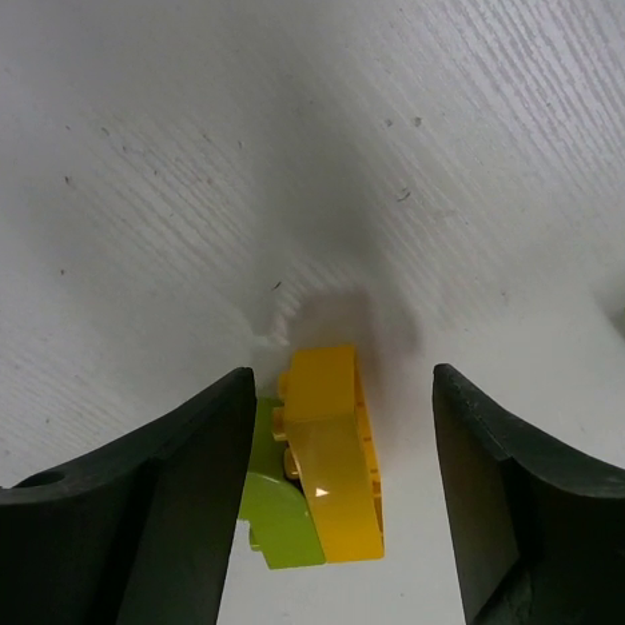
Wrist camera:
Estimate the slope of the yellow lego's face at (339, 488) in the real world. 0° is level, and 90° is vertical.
3 degrees.
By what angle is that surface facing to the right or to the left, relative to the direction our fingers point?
4 degrees right.
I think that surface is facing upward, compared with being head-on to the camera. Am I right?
No.
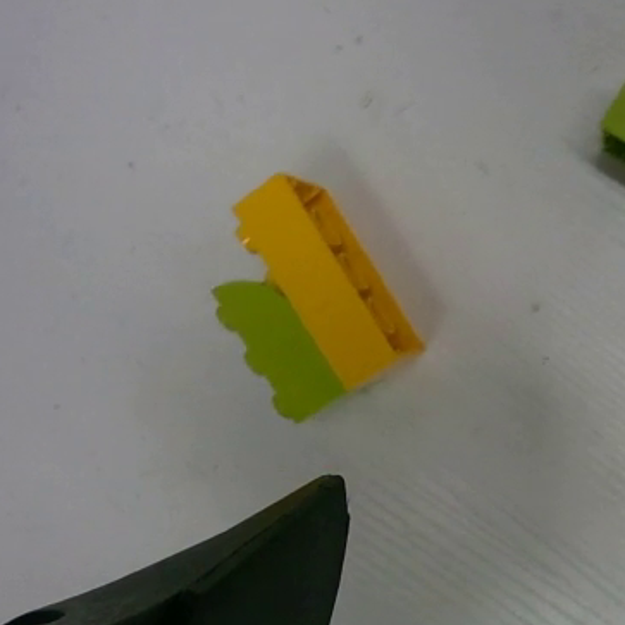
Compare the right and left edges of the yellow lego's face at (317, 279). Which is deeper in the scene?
Left.
